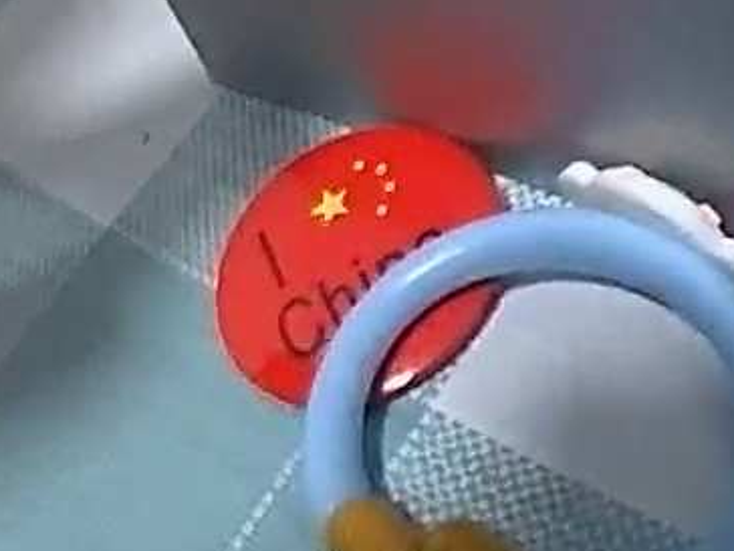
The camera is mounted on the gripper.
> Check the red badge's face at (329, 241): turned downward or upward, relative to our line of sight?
upward
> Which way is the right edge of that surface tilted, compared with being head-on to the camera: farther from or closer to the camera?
closer to the camera
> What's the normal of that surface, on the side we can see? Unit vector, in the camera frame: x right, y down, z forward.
(-0.40, -0.50, -0.77)
